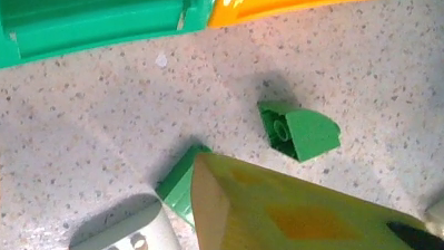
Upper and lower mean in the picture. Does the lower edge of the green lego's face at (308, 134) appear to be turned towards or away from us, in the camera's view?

Away.

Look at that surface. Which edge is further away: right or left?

Right.

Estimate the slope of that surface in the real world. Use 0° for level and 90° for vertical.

2°.

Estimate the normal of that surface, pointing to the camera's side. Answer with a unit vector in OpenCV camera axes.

[0.43, 0.20, -0.88]

